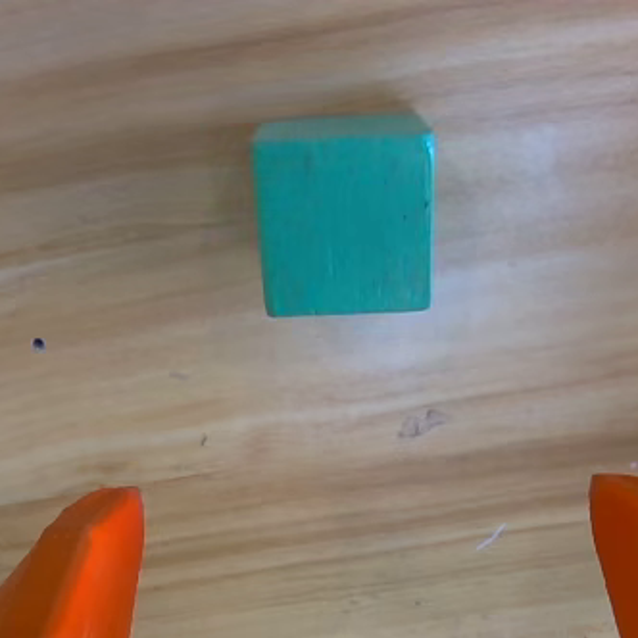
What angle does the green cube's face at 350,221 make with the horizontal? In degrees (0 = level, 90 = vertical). 1 degree.
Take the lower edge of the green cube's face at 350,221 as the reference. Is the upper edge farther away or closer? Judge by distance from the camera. Closer.
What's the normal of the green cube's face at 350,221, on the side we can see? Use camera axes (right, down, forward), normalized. x=-0.01, y=0.33, z=-0.94
